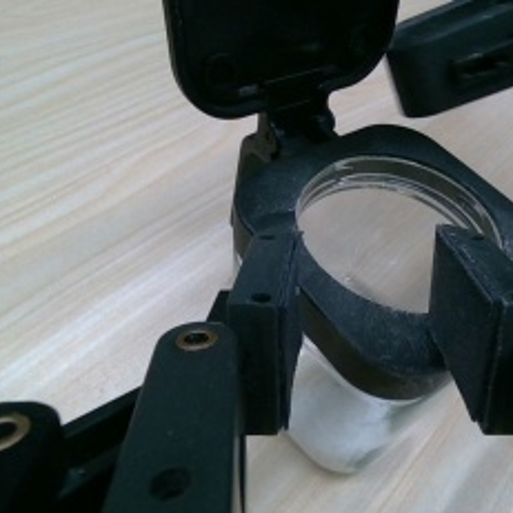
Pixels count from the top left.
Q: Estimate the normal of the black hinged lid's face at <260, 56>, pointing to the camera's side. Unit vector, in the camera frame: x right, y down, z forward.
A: [0.13, 0.63, -0.77]
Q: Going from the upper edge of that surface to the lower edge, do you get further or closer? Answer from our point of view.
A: further
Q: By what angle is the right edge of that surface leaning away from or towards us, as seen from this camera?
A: away from us by 7 degrees
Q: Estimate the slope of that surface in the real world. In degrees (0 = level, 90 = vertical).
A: 78 degrees
